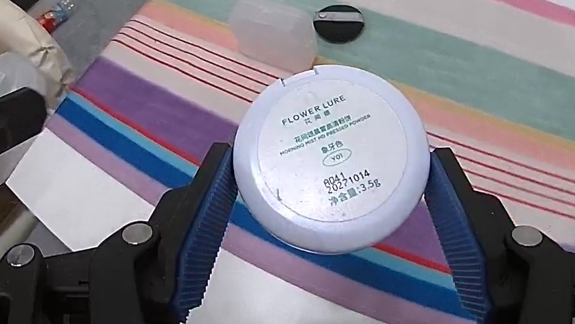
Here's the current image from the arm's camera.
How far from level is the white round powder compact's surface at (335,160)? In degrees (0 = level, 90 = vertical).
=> 8 deg
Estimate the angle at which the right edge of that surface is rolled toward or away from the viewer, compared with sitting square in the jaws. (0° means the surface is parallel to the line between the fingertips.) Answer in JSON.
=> {"direction": "toward", "degrees": 1}
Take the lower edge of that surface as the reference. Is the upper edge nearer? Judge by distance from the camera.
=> No
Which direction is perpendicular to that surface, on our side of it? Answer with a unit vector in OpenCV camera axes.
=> (-0.09, -0.29, -0.95)
